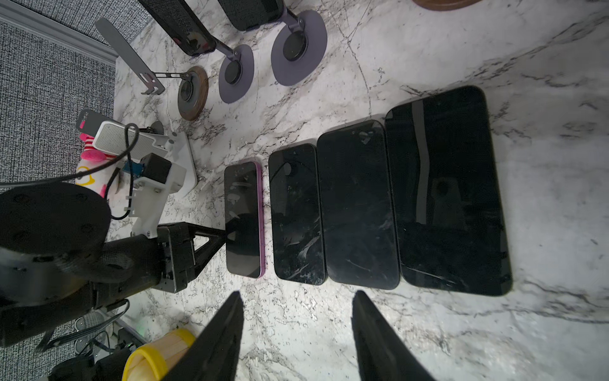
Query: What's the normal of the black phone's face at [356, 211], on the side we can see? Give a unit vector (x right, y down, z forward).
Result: (-0.53, -0.01, -0.85)
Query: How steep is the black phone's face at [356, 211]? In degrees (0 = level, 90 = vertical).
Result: 1 deg
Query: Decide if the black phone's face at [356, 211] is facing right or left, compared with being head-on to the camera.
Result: left
